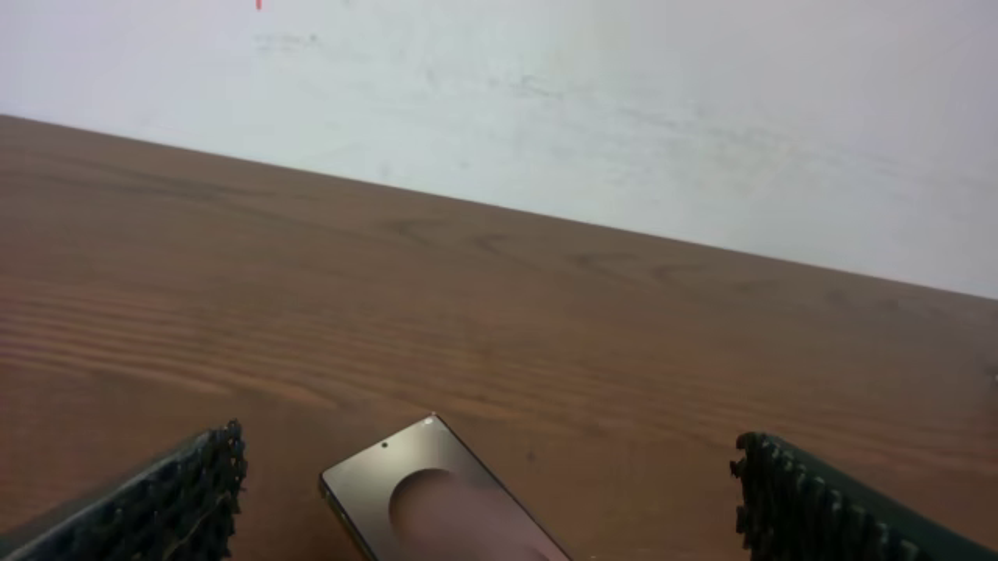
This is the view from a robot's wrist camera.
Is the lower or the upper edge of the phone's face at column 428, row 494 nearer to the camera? lower
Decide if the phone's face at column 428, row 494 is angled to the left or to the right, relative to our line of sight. right
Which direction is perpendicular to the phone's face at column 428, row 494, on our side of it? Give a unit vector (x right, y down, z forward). [0.22, -0.81, -0.55]
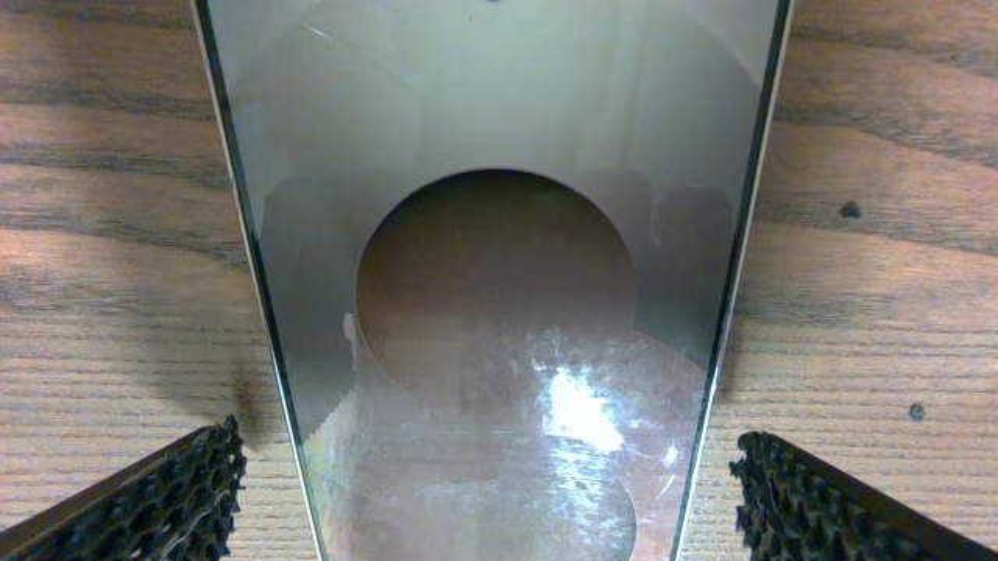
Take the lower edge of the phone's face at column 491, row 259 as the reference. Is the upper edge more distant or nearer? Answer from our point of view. nearer
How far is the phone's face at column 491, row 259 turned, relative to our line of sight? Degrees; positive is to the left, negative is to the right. -1
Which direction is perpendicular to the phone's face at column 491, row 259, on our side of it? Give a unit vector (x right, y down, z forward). [0.03, 0.38, -0.93]
